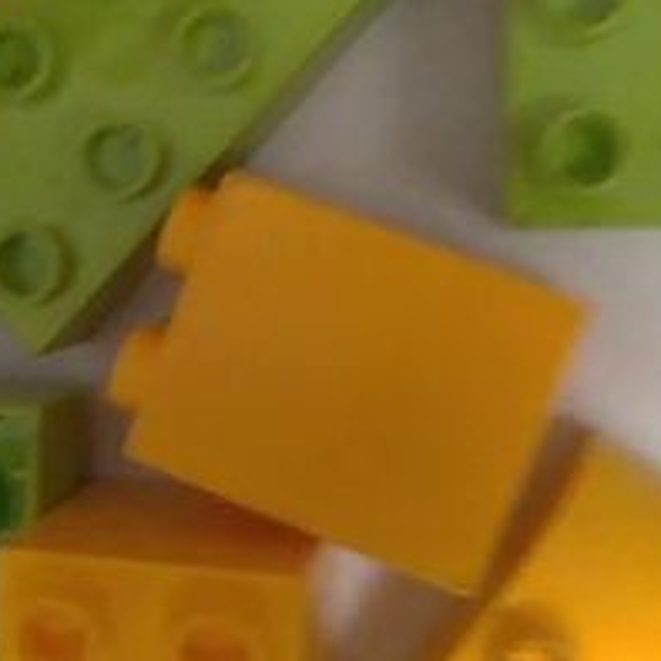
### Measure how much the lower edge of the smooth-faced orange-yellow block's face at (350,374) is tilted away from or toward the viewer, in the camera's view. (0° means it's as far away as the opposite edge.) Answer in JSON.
{"direction": "away", "degrees": 6}

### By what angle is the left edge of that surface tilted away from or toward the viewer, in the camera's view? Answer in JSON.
{"direction": "away", "degrees": 4}

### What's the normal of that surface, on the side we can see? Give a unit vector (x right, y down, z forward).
[-0.08, 0.07, -0.99]

